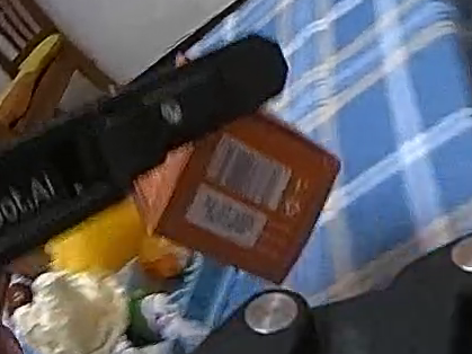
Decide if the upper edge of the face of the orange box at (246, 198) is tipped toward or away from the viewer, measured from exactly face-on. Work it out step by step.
Normal (right, down, forward): (0.17, 0.36, -0.92)
Result: toward
